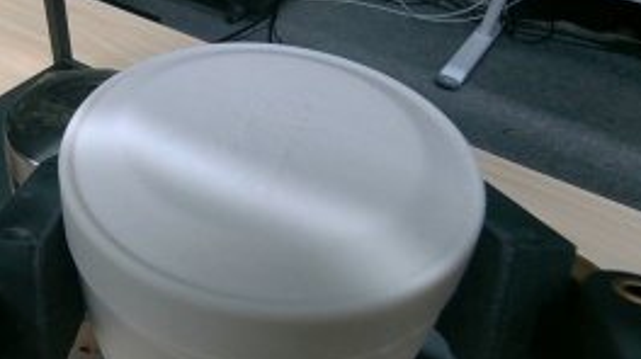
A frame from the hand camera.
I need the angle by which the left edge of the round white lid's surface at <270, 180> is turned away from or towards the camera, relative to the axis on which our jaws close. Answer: Towards the camera by 1°.
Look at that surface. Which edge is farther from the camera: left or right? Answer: The right edge.
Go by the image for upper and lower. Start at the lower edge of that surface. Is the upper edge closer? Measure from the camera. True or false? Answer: False.
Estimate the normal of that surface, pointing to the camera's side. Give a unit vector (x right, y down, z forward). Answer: (0.18, -0.71, -0.69)
